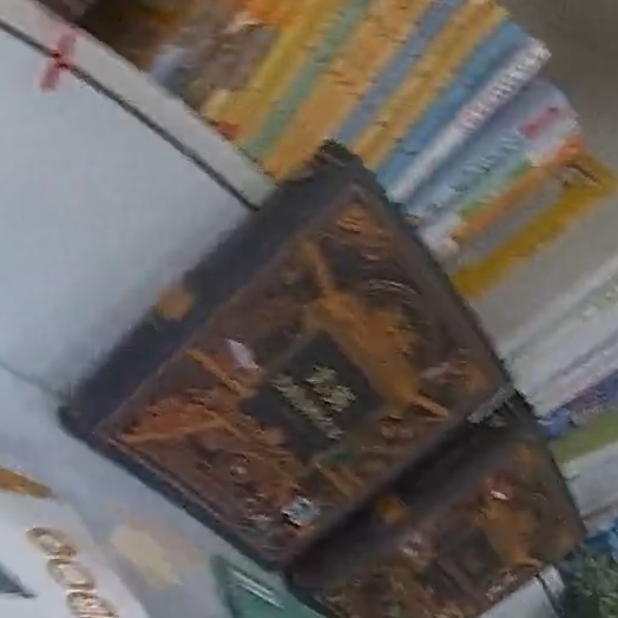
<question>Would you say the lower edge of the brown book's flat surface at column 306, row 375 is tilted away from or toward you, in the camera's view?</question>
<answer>Away</answer>
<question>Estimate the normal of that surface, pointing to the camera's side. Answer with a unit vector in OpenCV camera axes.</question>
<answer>(0.37, 0.43, -0.82)</answer>
